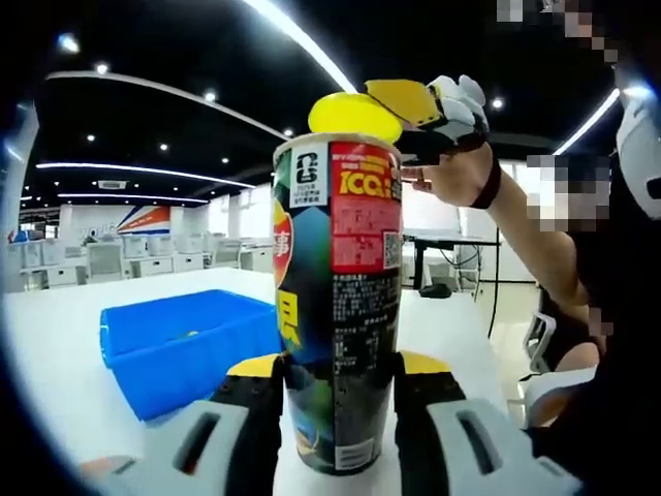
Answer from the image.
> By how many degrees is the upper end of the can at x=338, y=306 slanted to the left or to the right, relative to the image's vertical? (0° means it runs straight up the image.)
0 degrees
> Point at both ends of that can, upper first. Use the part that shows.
x=339, y=133 and x=337, y=473
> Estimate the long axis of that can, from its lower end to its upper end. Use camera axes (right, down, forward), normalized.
[0.01, -1.00, 0.01]
